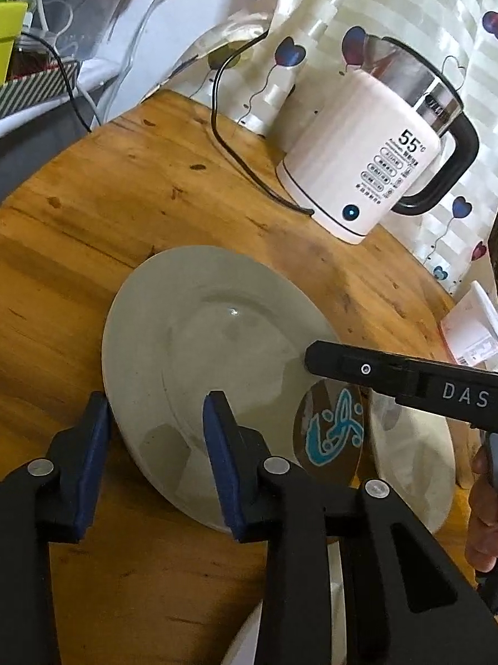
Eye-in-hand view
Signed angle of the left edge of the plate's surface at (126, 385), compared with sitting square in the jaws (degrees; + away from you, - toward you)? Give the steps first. Normal (right, down, forward): x=0.63, y=-0.48, z=-0.61
Line between the fingertips: x=0.96, y=0.00, z=0.29
Result: -26
